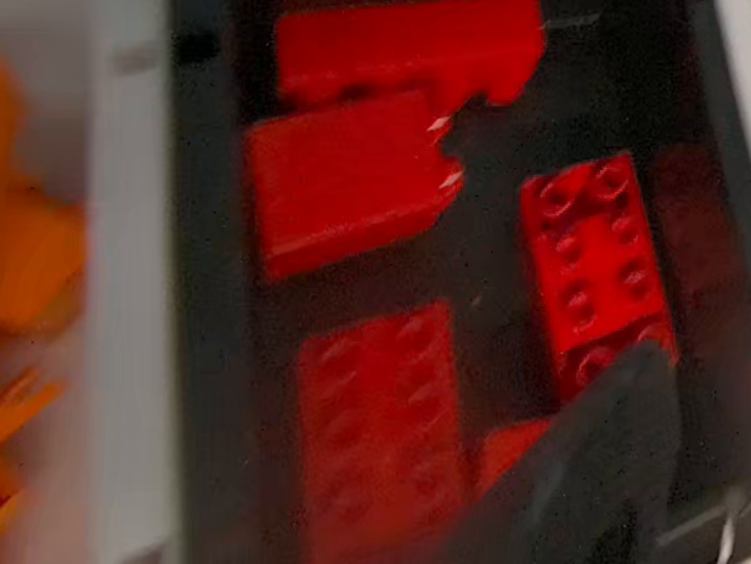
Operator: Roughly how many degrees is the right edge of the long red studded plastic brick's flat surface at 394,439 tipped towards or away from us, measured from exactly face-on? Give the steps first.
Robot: Normal (right, down, forward): [-0.15, -0.12, -0.98]
Result: 7° towards
